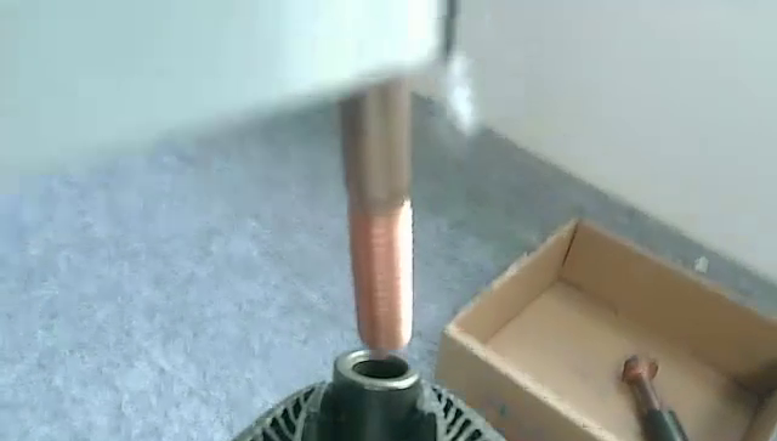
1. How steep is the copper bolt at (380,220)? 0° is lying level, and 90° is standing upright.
83 deg
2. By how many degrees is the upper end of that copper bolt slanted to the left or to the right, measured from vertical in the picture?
left by 1 deg
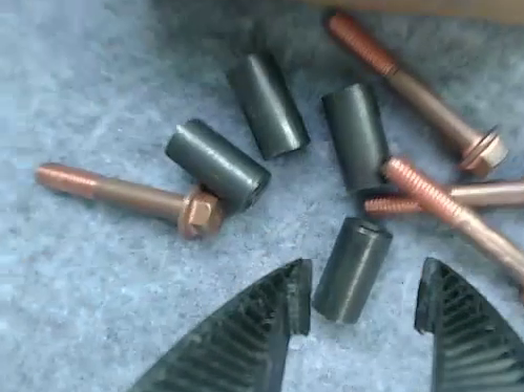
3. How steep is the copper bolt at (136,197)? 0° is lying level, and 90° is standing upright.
7 deg
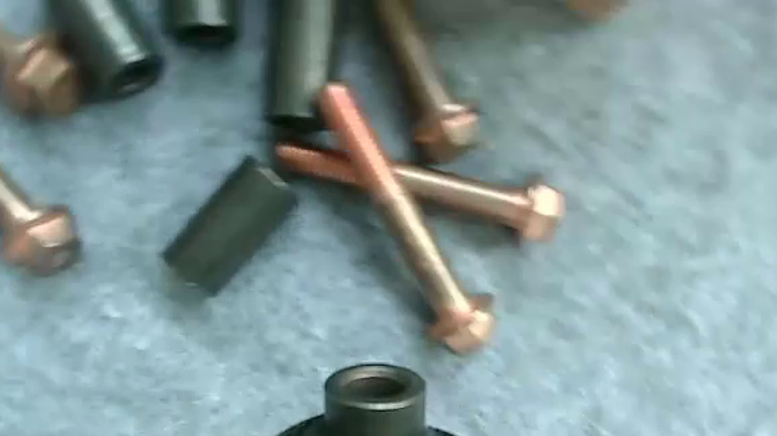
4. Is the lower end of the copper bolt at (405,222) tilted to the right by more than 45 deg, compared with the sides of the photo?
no
